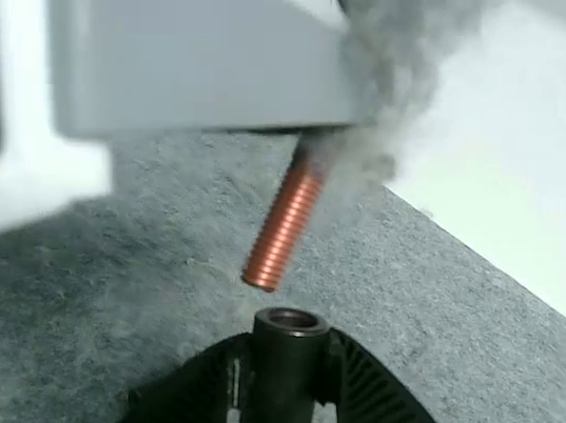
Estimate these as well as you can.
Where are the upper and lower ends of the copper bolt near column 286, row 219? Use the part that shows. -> column 316, row 151 and column 256, row 287
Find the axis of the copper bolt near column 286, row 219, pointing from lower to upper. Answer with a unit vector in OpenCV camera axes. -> x=0.40, y=-0.91, z=0.10
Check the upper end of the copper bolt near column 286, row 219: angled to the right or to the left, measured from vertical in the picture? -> Right
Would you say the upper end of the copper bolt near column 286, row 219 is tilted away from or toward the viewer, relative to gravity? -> Away
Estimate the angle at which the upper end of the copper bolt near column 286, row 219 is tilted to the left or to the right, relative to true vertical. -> 0°
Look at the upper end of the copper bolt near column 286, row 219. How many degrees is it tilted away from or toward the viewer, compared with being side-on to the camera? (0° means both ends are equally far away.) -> 5° away
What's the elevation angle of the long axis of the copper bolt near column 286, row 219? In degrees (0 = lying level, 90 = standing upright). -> 53°
